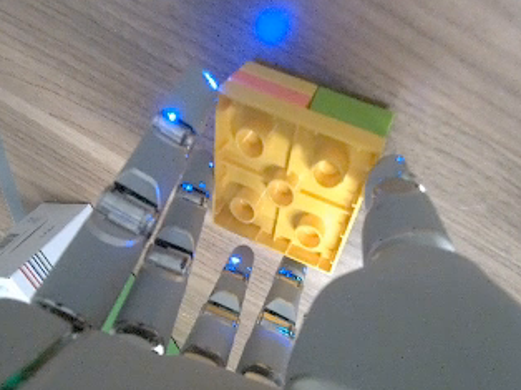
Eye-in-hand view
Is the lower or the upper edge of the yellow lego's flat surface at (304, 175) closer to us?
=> Upper.
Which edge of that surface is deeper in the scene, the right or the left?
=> Left.
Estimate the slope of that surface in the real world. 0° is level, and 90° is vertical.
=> 7°.
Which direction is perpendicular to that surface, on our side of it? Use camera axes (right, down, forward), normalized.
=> [-0.34, 0.46, -0.82]
